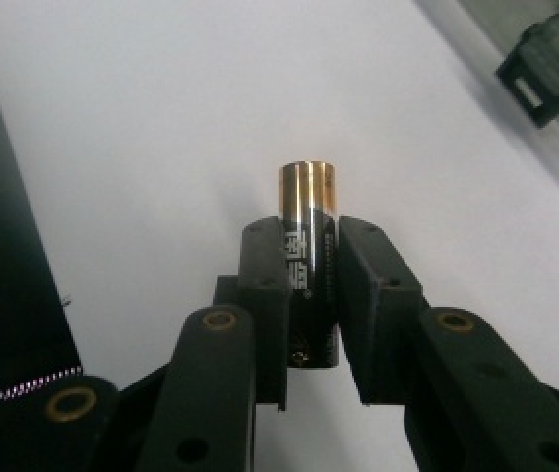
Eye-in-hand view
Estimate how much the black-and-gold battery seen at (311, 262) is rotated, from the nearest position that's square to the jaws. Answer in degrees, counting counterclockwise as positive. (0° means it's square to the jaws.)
3
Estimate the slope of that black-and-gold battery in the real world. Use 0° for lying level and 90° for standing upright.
13 degrees.
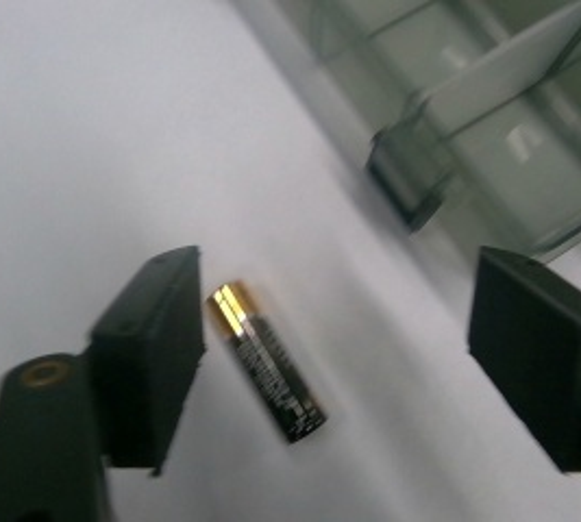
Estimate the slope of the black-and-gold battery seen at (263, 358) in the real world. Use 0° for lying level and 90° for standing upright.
0 degrees.
